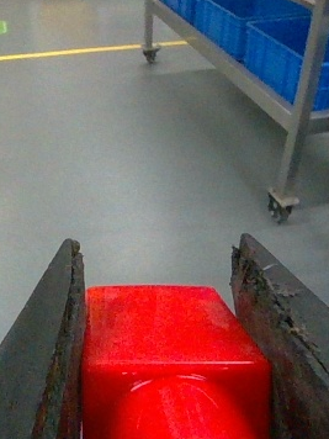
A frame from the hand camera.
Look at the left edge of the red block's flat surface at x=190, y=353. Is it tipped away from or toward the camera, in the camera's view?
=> Toward the camera
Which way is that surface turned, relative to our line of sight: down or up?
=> Up
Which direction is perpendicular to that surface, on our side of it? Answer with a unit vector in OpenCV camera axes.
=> (0.10, -0.87, -0.47)
